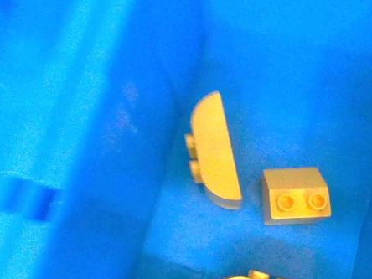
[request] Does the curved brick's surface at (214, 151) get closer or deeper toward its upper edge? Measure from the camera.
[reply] deeper
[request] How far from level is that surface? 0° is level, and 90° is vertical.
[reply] 0 degrees
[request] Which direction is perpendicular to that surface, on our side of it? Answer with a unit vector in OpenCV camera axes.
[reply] [-0.10, -0.36, -0.93]
